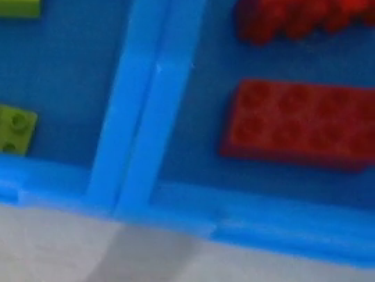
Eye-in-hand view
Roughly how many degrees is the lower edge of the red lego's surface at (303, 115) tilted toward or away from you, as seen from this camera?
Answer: toward by 19 degrees
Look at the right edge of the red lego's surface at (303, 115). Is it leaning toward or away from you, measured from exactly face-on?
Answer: away
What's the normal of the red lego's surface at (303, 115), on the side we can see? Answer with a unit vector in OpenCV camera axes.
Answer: [0.16, -0.28, -0.94]
